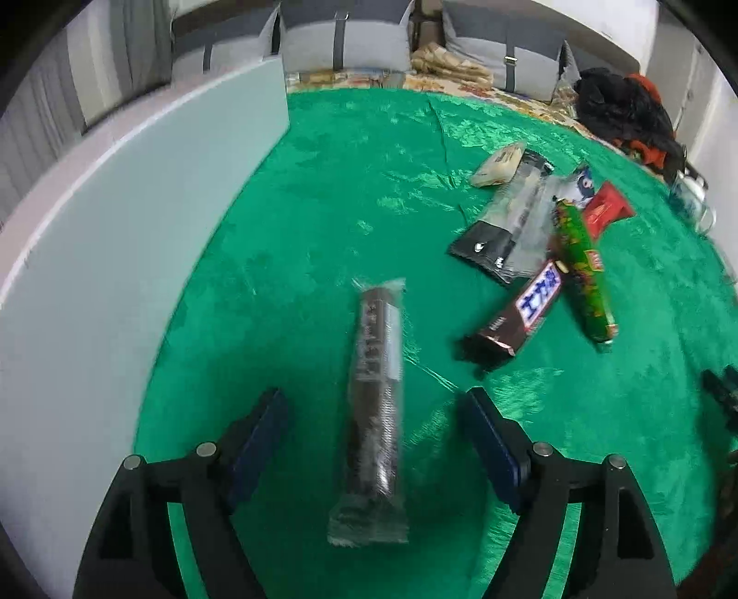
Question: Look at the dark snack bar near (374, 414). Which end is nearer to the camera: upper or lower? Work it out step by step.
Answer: Ends: lower (367, 548); upper (381, 277)
Axis, upper to lower (right, down, forward): x=-0.06, y=0.86, z=-0.50
Result: lower

